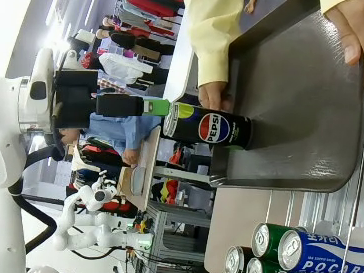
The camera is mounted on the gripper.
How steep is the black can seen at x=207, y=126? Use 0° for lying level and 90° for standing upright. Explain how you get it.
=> Ends: left x=164, y=118; right x=251, y=135
Axis, right to left (right, down, forward): x=-0.92, y=-0.15, z=-0.36
Up: x=-0.94, y=-0.22, z=-0.25
Result: 82°
